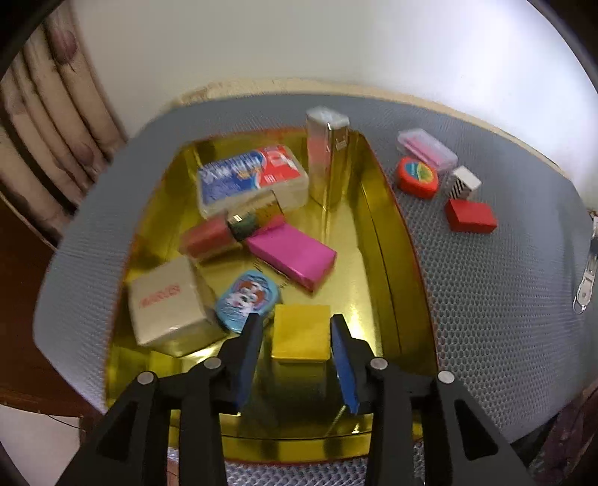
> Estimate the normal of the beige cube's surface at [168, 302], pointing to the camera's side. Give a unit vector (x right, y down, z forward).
[0.05, -0.51, -0.86]
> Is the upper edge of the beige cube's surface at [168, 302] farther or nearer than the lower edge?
Farther
